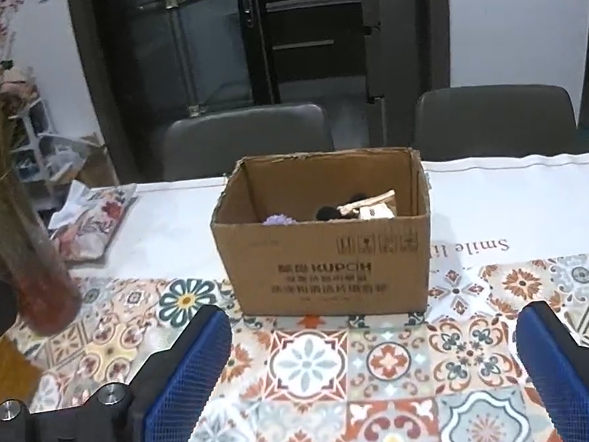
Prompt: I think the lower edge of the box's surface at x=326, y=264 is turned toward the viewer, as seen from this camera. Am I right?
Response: No.

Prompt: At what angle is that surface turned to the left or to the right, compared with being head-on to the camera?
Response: Left by 8 degrees.

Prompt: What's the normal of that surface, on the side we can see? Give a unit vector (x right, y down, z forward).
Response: [-0.16, 0.61, -0.78]

